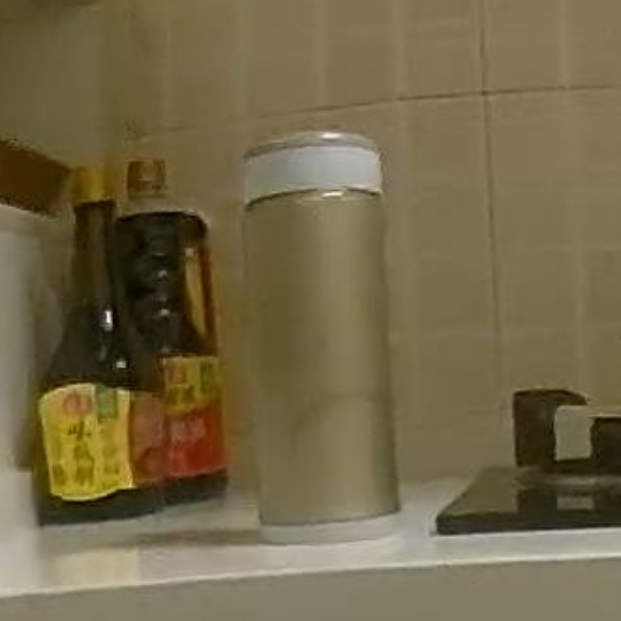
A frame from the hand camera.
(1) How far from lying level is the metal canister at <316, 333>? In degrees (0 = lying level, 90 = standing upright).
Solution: 85 deg
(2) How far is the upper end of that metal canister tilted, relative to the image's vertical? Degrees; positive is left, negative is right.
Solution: 1
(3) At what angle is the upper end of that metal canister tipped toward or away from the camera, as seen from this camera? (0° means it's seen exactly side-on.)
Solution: Away by 4 deg
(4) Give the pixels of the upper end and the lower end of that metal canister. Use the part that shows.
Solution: <316, 132> and <320, 536>
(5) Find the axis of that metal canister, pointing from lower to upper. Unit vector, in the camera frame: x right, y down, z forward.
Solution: [-0.02, -1.00, 0.09]
